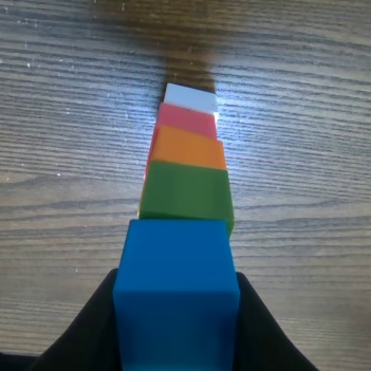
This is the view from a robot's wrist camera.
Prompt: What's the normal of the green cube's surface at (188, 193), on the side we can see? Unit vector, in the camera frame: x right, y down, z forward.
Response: (0.20, -0.68, -0.70)

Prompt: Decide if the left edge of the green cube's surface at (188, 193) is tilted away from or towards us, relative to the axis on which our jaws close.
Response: towards us

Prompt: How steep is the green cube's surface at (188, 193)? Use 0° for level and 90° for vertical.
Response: 77°

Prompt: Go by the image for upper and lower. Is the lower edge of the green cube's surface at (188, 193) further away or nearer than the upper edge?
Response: nearer

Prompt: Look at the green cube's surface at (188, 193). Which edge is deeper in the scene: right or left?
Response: the right edge

